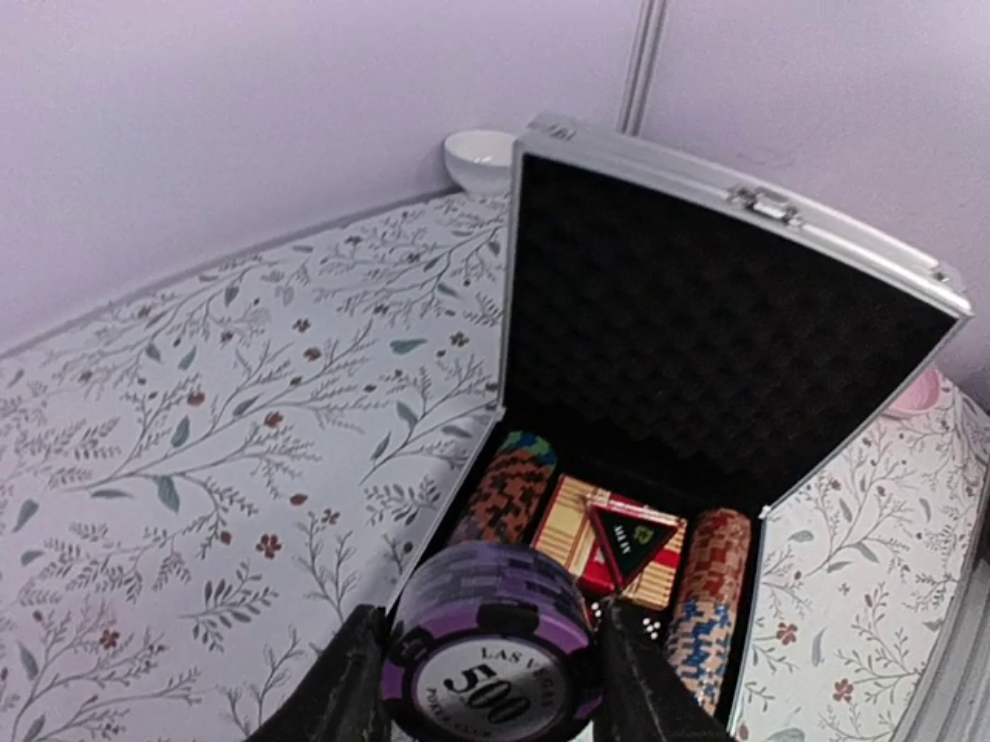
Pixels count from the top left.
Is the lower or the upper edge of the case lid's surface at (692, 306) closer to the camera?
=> The upper edge.
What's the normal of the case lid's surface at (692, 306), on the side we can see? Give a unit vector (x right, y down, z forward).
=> (-0.40, 0.77, -0.50)
